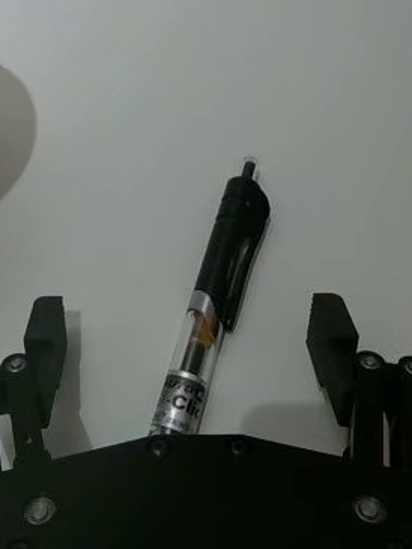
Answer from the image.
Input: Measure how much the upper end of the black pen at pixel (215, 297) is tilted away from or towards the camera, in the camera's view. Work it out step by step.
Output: Ends: upper (256, 162); lower (171, 441)
Axis, lower to upper (right, down, forward): [0.28, -0.86, 0.43]
Result: 25 deg away from the camera.
